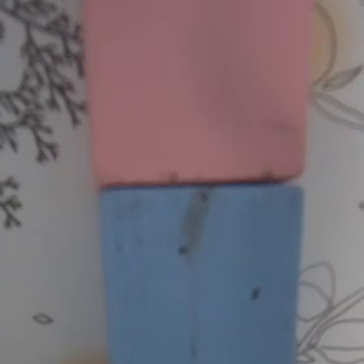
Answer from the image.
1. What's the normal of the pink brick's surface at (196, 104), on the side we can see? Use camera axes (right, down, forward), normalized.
x=0.18, y=-0.12, z=-0.98
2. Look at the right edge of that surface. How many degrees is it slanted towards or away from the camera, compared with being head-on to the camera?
12° away
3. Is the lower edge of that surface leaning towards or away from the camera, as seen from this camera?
Towards
